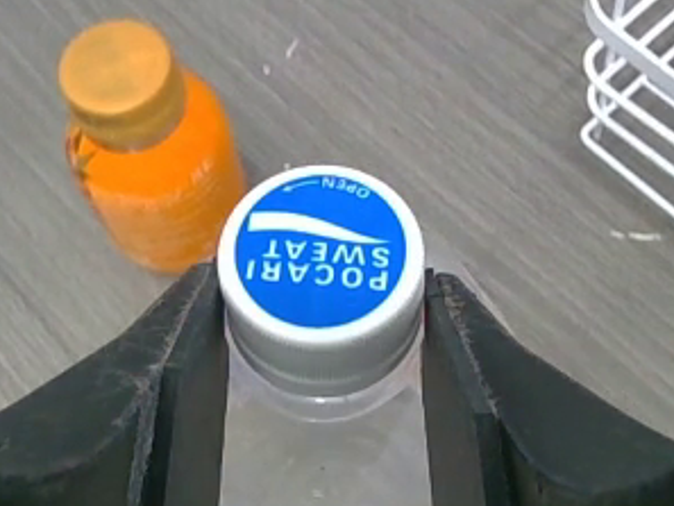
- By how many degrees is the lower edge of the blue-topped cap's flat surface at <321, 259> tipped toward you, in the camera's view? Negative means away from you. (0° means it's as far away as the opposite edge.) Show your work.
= Normal (right, down, forward): x=-0.02, y=-0.45, z=-0.89
Result: 26
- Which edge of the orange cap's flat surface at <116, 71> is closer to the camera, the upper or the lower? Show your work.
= Normal (right, down, forward): x=-0.04, y=-0.35, z=-0.94
Result: lower
